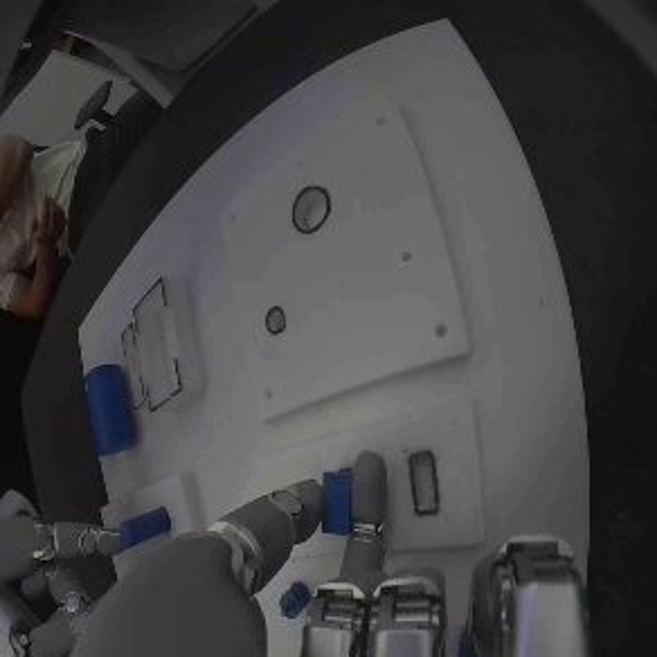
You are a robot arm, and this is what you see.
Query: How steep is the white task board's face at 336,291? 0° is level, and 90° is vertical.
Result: 1°
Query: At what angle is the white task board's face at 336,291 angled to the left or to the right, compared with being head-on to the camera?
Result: 24° to the left
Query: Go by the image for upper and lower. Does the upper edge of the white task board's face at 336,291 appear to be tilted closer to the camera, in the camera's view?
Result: no
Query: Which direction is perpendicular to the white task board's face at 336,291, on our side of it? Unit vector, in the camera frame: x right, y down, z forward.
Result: (-0.42, -0.19, -0.89)
